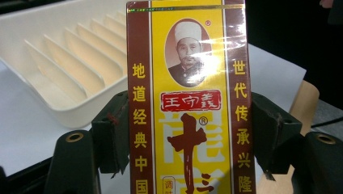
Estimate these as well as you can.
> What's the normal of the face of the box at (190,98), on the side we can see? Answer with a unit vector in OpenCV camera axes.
(-0.02, -0.06, -1.00)
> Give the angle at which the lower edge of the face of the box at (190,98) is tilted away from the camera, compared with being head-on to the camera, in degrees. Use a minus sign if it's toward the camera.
-3
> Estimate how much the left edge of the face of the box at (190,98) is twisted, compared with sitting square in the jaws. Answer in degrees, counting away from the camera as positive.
1
